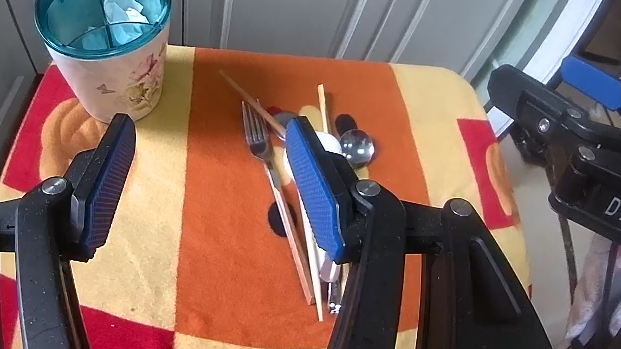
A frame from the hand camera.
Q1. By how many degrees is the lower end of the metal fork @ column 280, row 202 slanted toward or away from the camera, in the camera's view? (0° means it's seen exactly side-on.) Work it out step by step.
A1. Ends: lower column 314, row 302; upper column 245, row 100
Axis, upper to lower (right, down, forward): [0.37, 0.87, -0.33]
Result: Toward by 18°

